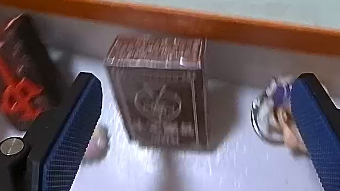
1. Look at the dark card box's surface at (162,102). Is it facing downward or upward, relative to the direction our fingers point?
down
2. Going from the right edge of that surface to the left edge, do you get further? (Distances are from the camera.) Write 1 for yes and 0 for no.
1
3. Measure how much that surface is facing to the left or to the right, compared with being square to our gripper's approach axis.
7 degrees left
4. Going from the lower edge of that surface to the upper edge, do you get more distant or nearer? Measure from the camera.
nearer
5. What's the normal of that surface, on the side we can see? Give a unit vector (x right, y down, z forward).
x=-0.17, y=0.70, z=-0.70
